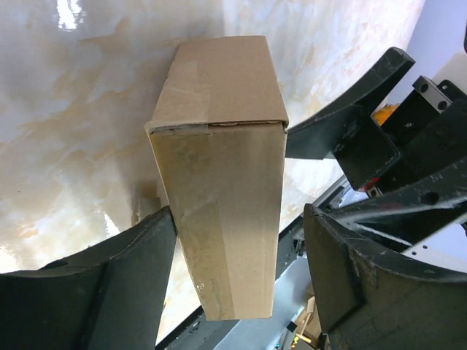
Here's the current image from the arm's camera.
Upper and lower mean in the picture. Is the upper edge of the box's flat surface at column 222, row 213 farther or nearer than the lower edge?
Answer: Nearer
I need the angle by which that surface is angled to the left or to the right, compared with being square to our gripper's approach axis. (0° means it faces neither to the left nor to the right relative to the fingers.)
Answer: 4 degrees to the right
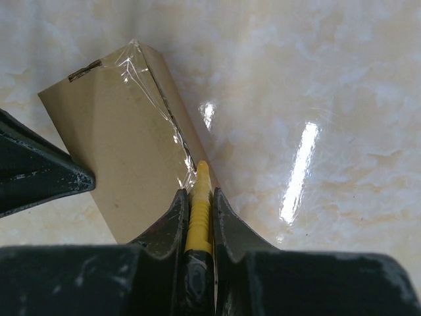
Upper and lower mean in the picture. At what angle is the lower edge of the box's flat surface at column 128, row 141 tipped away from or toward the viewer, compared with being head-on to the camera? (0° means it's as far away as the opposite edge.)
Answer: 11 degrees away from the viewer
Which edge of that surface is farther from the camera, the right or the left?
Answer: The left edge
